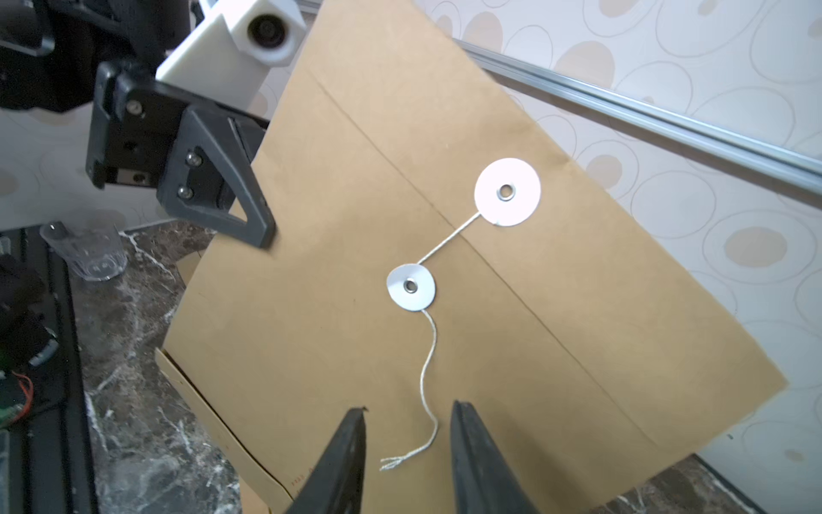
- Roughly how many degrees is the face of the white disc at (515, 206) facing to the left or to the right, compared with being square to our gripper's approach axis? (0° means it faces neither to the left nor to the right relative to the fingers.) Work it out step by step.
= Normal (right, down, forward): x=-0.32, y=0.23, z=-0.92
Fingers: x=0.00, y=-0.45, z=0.89
Result: left by 19 degrees
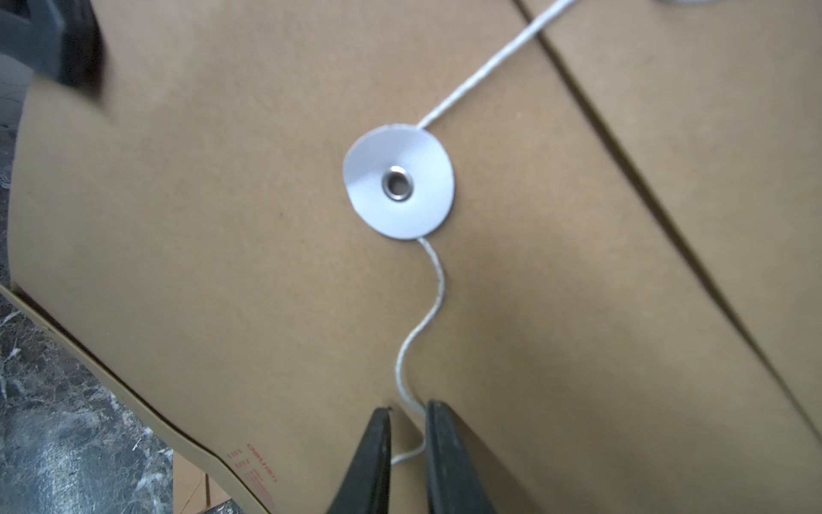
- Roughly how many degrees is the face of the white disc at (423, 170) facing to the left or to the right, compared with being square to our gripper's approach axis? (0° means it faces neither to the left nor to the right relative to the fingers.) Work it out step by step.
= Normal (right, down, forward): x=-0.27, y=0.35, z=-0.90
Fingers: x=0.00, y=-0.45, z=0.89
Result: left by 15 degrees
